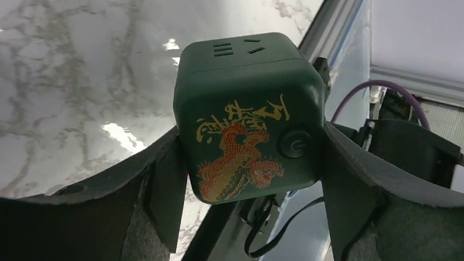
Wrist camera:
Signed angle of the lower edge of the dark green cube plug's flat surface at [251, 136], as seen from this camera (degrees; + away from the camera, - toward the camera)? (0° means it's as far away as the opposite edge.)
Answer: 31
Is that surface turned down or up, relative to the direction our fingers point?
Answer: up
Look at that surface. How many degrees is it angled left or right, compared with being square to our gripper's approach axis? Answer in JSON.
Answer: {"direction": "right", "degrees": 8}
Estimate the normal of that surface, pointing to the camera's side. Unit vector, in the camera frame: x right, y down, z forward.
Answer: x=0.04, y=0.49, z=-0.87
